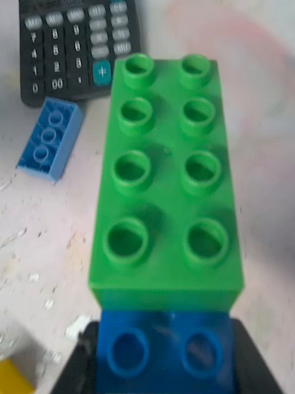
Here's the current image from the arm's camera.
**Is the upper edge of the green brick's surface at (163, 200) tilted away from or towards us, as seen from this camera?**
away

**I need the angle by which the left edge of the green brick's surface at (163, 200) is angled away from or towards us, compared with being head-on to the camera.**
0 degrees

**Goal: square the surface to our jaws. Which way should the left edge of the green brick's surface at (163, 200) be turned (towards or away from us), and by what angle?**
turn it towards us by 2 degrees

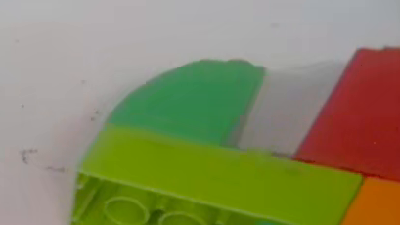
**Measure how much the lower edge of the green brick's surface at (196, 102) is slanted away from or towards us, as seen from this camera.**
towards by 45 degrees

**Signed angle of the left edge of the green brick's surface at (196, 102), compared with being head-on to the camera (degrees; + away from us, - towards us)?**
-11

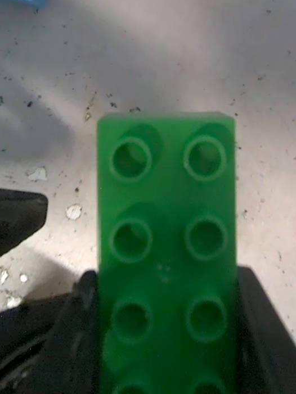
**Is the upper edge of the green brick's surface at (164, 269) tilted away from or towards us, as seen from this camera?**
towards

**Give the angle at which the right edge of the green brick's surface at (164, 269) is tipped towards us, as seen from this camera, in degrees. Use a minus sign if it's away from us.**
0

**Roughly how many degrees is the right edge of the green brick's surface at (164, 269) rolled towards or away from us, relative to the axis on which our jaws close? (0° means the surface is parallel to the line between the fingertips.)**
0 degrees

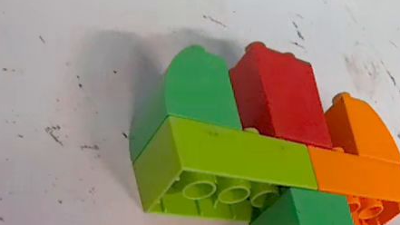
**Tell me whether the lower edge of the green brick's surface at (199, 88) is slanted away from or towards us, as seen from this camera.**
towards

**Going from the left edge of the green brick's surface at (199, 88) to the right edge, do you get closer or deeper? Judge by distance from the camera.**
deeper

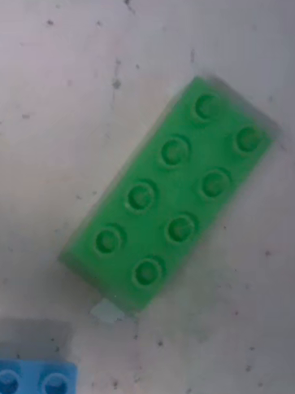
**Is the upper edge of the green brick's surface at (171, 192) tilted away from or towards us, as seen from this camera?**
away

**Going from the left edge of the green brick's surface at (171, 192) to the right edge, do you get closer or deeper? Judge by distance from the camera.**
deeper

